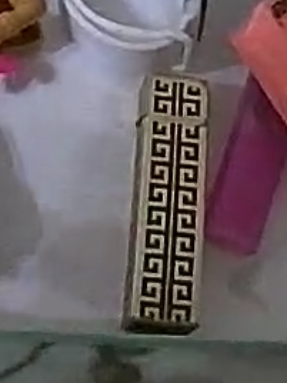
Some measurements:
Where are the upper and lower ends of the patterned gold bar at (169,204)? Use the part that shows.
(175,73) and (160,334)
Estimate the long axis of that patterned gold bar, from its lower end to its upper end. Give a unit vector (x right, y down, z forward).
(0.06, -0.93, 0.36)
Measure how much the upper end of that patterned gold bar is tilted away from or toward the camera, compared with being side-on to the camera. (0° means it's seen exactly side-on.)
away by 21 degrees
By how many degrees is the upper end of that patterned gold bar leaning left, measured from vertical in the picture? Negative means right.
-3
